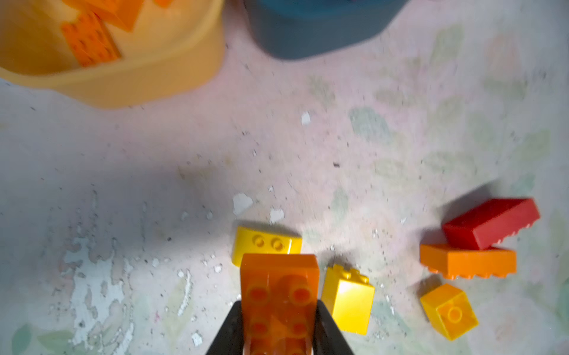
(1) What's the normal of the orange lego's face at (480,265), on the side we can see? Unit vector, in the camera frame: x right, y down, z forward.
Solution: x=0.07, y=-0.02, z=-1.00
